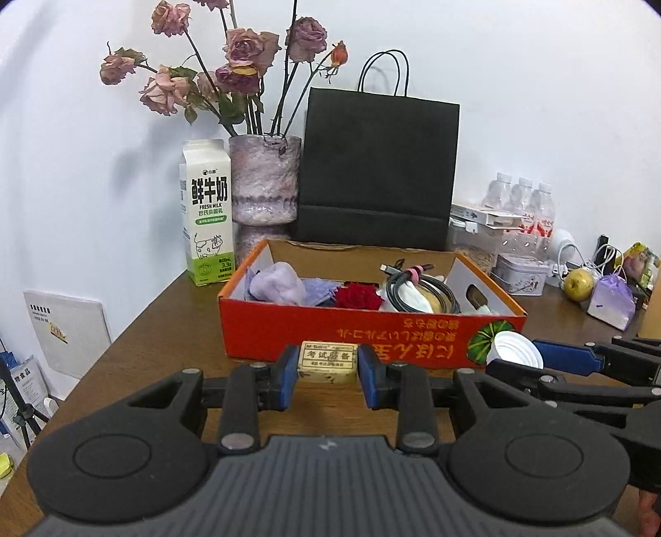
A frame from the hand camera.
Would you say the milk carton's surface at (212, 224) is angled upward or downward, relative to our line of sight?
Down
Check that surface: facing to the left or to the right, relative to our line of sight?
Right
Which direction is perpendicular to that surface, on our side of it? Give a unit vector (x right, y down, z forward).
x=0.58, y=0.30, z=-0.76
